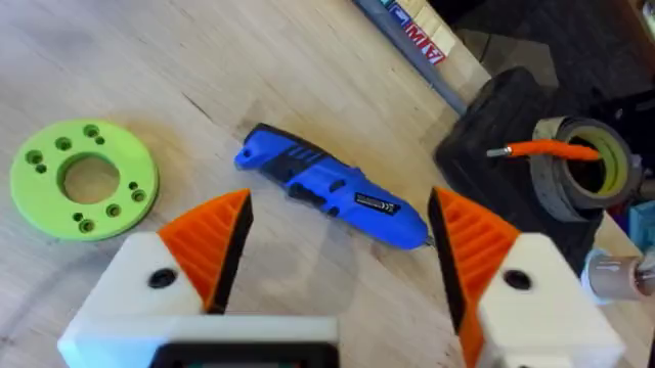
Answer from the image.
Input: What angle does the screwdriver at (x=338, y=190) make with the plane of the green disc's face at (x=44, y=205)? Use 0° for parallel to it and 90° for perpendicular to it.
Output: 7 degrees.
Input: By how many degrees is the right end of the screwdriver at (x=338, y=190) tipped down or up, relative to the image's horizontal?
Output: 31 degrees down.
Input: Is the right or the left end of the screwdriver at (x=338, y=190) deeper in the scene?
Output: The right end.
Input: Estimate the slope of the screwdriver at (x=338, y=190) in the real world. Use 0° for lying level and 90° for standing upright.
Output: 7 degrees.
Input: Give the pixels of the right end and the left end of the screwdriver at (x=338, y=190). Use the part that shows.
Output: (x=432, y=245) and (x=246, y=135)
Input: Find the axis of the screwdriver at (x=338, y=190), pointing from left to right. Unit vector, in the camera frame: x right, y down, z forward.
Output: [0.84, 0.50, 0.20]
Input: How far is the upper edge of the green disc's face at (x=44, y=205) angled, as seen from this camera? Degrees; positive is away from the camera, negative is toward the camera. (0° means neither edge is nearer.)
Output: 6
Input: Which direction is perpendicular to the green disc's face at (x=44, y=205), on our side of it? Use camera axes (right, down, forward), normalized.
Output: [0.44, -0.15, -0.89]
